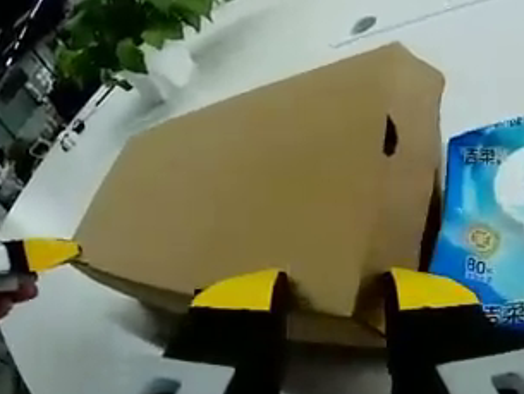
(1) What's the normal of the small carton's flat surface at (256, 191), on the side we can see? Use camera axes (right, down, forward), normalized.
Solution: [-0.60, -0.51, -0.61]
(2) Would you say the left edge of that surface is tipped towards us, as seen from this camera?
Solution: no
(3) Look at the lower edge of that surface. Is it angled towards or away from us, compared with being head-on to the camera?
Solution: towards
